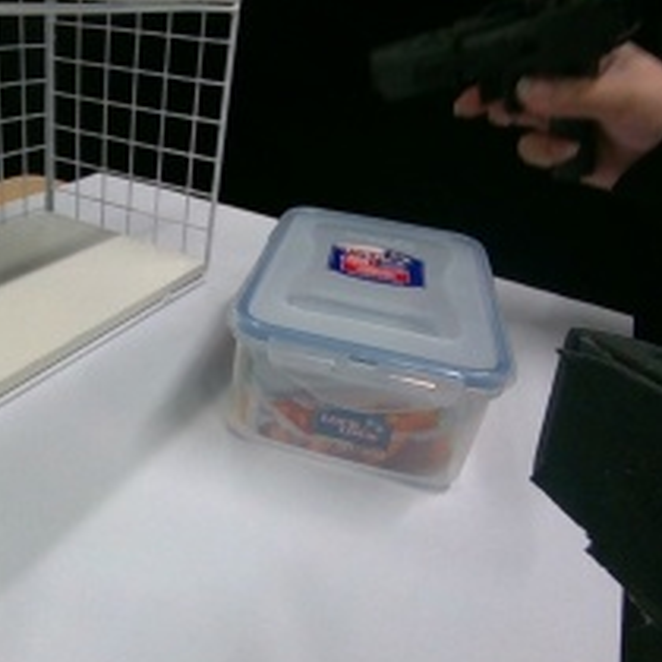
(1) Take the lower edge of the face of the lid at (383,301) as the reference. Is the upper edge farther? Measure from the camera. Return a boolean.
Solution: True
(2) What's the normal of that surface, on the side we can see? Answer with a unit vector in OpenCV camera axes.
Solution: (0.18, -0.87, -0.45)
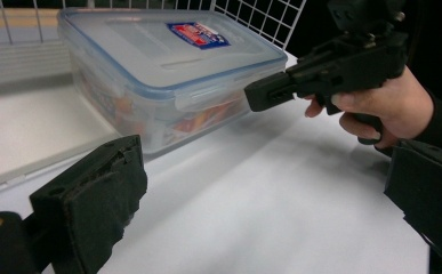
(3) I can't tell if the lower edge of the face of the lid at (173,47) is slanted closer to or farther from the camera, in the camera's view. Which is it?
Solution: Closer
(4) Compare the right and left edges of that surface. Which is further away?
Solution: Right
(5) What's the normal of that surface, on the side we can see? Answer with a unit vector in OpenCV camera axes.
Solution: (0.23, -0.69, -0.69)
